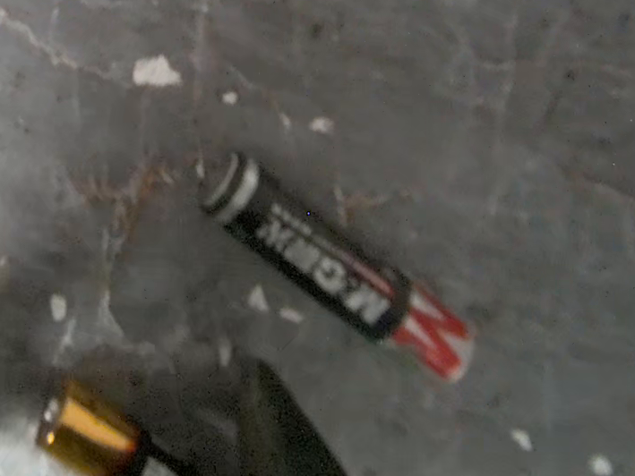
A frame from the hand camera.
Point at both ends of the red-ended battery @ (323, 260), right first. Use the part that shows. (465, 369) and (207, 171)
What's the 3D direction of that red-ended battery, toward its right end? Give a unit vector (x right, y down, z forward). [0.73, 0.51, 0.46]
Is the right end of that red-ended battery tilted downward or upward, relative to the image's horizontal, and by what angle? 38° downward
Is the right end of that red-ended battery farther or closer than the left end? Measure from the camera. Farther
